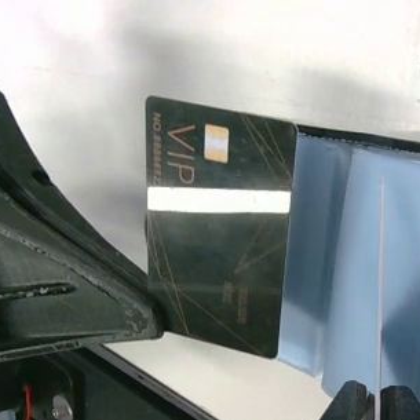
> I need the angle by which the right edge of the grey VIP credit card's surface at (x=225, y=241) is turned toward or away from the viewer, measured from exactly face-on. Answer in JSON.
{"direction": "toward", "degrees": 19}
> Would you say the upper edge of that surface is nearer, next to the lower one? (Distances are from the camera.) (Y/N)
Y
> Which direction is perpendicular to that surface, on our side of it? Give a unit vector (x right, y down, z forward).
(-0.34, 0.18, -0.92)
